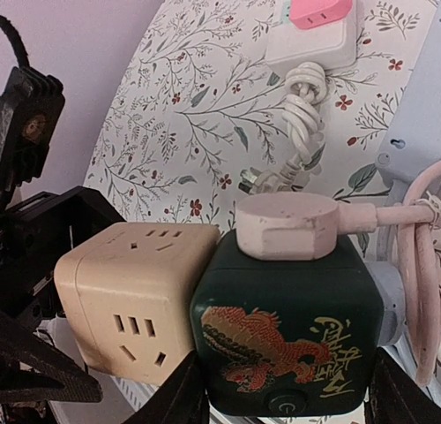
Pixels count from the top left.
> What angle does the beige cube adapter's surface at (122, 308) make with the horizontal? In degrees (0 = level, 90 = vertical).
39 degrees
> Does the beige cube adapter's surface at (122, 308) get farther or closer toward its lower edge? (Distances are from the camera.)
farther
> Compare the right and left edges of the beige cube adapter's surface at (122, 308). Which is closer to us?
the right edge
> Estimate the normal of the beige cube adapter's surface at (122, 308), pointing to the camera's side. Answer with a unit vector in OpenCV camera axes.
x=-0.22, y=0.26, z=-0.94
